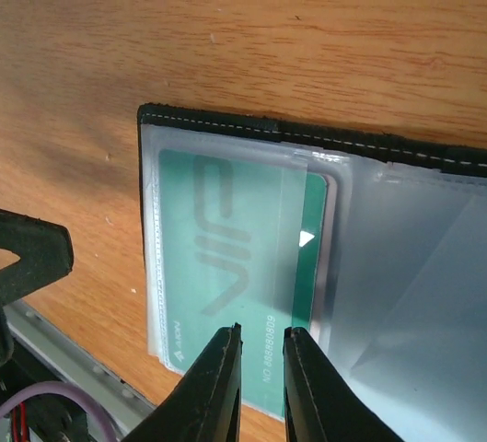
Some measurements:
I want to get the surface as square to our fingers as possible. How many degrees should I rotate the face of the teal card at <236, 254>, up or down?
turn it down by 6 degrees
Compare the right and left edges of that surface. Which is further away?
the left edge
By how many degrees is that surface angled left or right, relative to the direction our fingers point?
left by 27 degrees
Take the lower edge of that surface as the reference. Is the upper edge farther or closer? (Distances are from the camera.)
closer
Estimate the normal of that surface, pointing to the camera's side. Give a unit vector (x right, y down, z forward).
x=-0.50, y=0.30, z=-0.81
